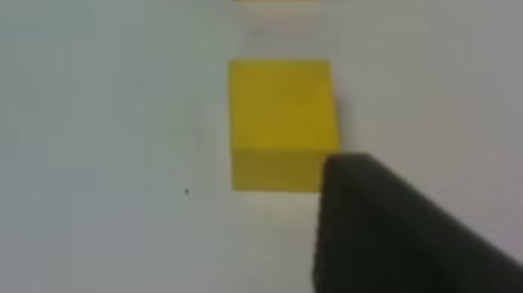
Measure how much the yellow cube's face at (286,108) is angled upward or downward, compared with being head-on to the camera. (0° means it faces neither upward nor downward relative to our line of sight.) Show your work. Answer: Normal (right, down, forward): [0.04, -0.44, -0.90]
Result: Up by 29 deg.
